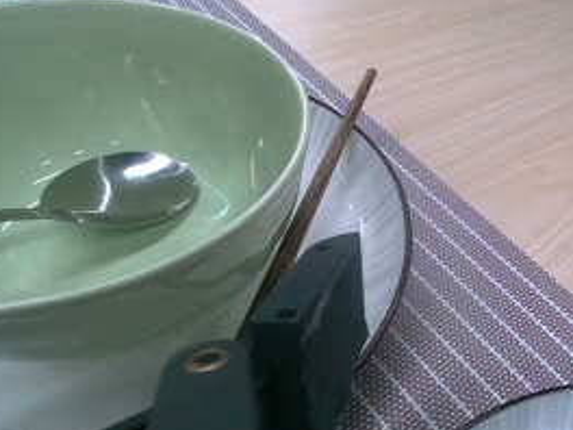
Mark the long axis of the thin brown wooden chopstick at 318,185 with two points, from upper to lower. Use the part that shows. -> 373,69 and 262,302
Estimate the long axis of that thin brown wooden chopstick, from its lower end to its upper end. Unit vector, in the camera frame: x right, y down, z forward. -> x=0.34, y=-0.69, z=0.63
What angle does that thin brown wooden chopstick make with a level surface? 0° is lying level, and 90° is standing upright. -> 1 degree
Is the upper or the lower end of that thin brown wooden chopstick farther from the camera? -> Upper
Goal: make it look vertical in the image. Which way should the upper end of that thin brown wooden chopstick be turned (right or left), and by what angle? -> Turn it 26 degrees left
